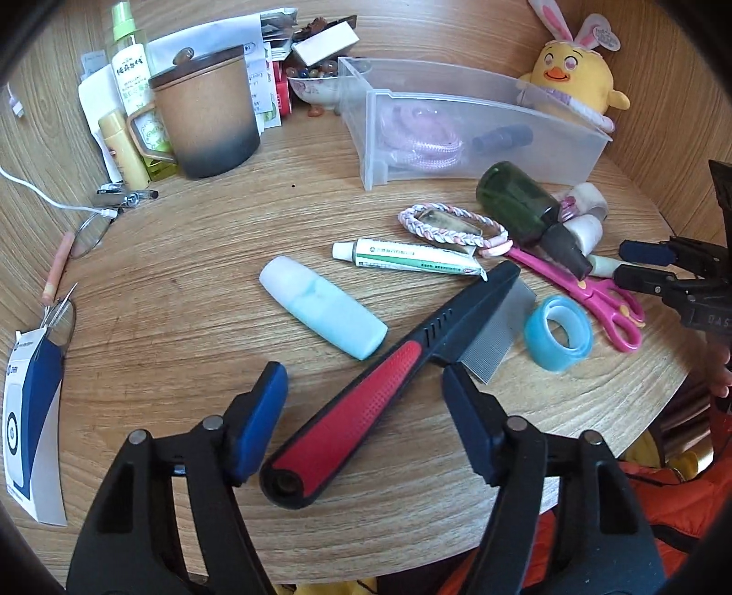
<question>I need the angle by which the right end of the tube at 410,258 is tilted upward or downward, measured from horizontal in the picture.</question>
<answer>down by 7°</answer>
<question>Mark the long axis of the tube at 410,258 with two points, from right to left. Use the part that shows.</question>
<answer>488,268 and 332,249</answer>
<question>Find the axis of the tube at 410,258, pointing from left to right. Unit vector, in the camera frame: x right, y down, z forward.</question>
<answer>x=0.99, y=0.12, z=-0.11</answer>
